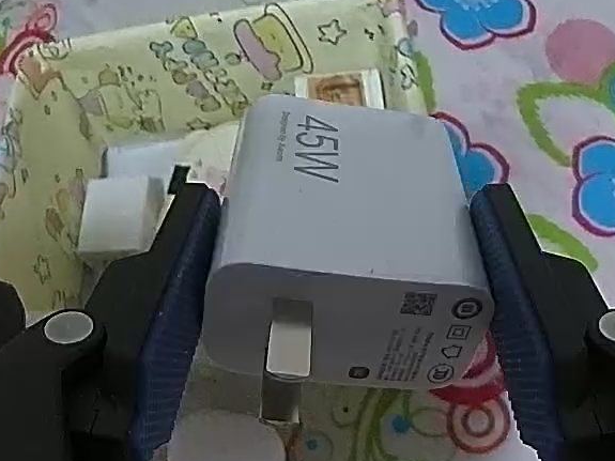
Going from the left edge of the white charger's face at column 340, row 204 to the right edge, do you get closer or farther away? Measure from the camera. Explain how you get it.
Normal (right, down, forward): (0.12, -0.72, -0.68)
Result: farther away
